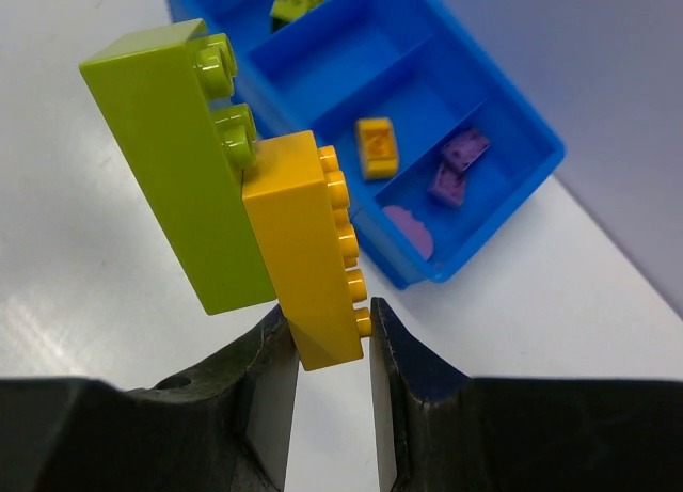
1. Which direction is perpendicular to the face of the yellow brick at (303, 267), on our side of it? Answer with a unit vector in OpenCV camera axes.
(0.15, 0.59, -0.80)
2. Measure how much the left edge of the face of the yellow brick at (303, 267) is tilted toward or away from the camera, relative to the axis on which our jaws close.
10° toward the camera.
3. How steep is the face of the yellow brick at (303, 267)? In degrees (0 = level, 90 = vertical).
48°.
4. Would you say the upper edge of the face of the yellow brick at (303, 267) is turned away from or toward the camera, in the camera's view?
Toward the camera.
